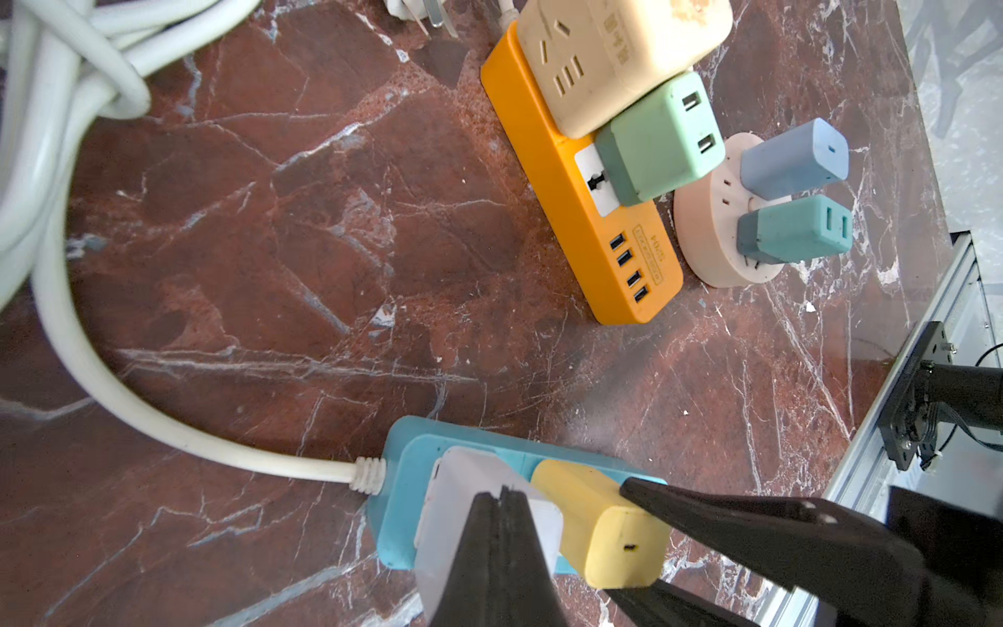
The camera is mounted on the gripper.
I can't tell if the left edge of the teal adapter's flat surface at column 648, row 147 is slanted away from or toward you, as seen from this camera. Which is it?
away

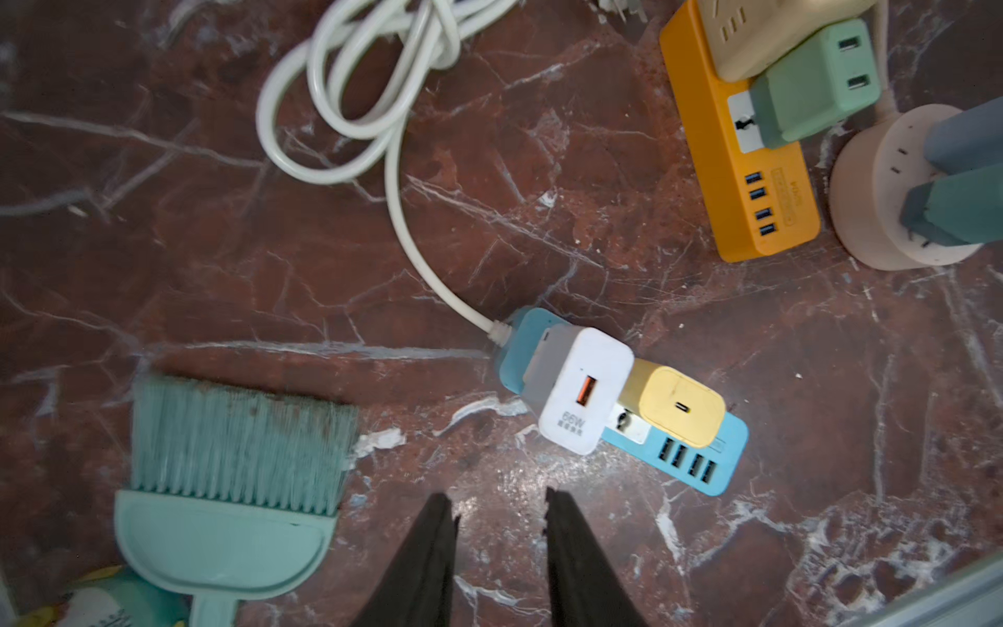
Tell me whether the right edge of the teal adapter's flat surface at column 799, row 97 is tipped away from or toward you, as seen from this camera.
toward

